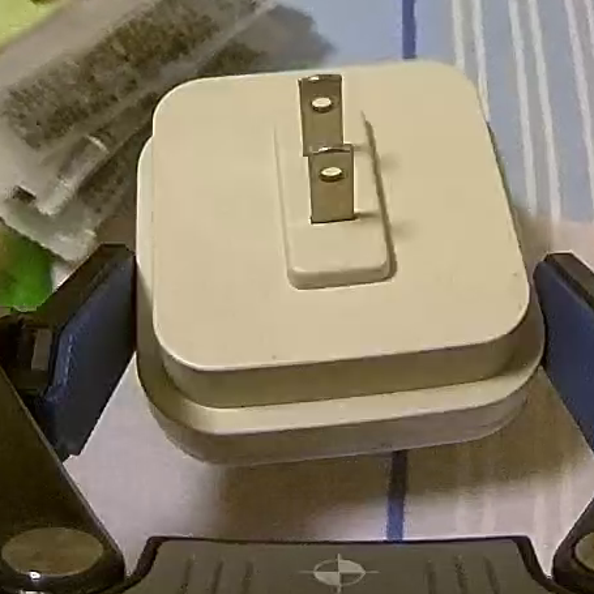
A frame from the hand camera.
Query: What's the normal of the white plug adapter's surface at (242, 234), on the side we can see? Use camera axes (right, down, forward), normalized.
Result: (-0.04, -0.55, -0.84)
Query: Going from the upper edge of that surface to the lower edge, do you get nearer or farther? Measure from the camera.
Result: nearer
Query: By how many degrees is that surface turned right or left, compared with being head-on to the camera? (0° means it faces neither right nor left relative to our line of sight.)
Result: 6° left
